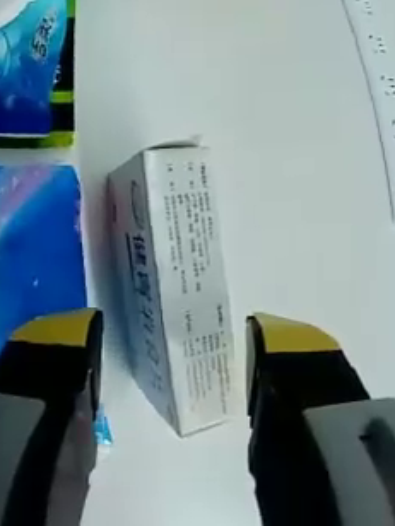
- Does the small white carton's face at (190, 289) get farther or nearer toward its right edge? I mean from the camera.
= farther
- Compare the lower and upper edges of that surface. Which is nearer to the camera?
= upper
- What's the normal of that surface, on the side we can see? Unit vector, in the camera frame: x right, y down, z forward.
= (0.44, 0.12, -0.89)
